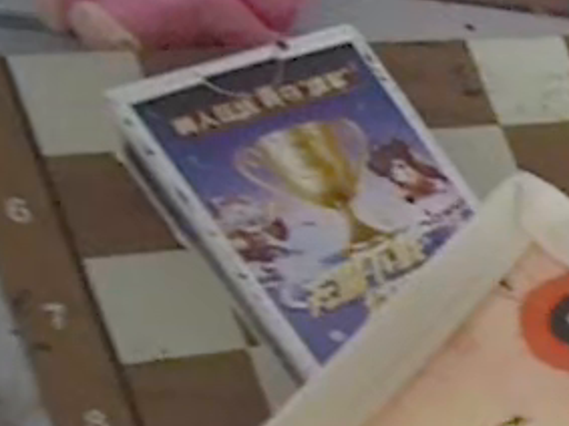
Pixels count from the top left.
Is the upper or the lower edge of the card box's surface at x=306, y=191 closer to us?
Lower
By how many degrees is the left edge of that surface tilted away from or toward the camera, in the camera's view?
6° away
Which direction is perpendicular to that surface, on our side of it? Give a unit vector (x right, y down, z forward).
x=-0.09, y=-0.56, z=-0.82
